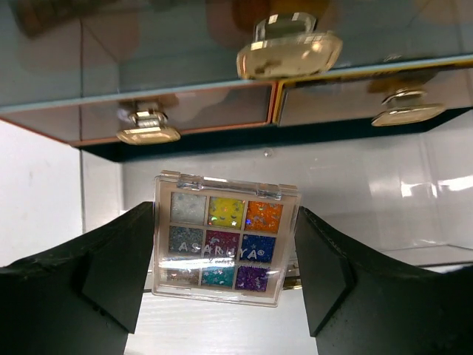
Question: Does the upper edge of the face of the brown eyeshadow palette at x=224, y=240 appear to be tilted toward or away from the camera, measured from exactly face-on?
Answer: toward

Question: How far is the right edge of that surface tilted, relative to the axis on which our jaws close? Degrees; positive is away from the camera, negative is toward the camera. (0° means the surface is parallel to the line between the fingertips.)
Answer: 1

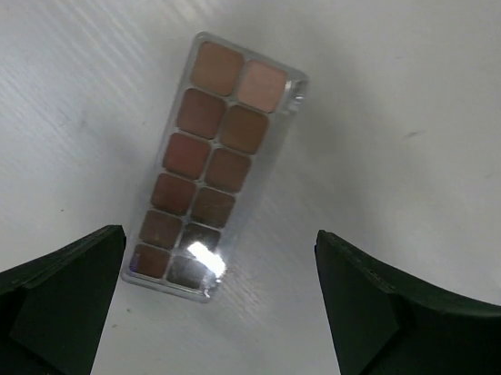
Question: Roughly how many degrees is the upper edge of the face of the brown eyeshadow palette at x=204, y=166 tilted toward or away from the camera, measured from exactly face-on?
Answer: 18° toward

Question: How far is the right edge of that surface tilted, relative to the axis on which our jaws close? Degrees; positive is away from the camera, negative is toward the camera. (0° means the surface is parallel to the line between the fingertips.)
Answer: 4

